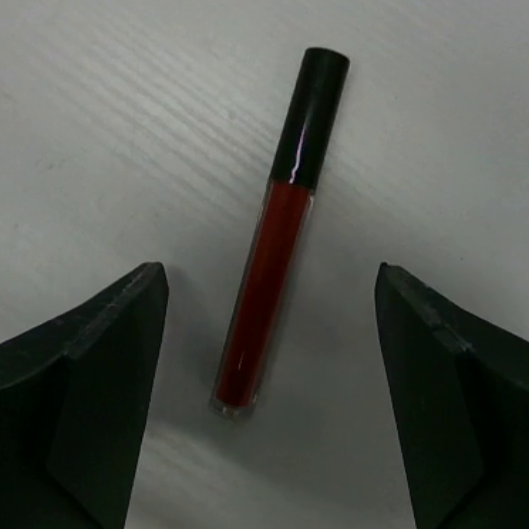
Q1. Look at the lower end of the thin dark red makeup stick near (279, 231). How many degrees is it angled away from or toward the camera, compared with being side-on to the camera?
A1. Away from the camera by 4 deg.

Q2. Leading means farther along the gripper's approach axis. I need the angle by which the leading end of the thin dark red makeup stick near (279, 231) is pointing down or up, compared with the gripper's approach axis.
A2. Up by 41 deg.

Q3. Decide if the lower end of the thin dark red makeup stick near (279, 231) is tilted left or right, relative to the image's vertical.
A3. Left.

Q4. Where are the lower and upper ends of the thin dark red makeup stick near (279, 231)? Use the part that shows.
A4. (227, 417) and (328, 50)

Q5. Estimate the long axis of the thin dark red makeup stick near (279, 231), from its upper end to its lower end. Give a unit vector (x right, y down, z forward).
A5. [-0.26, 0.96, 0.12]

